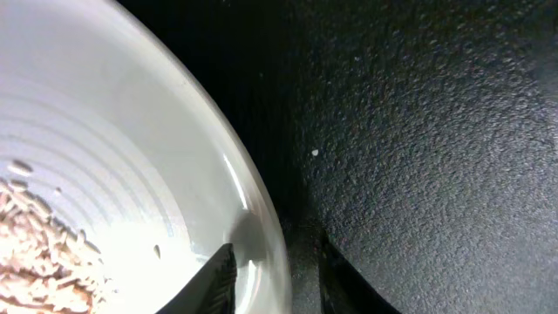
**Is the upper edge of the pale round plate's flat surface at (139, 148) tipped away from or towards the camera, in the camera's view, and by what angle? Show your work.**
Normal (right, down, forward): [-0.13, 0.33, -0.93]
Result: 21 degrees towards.

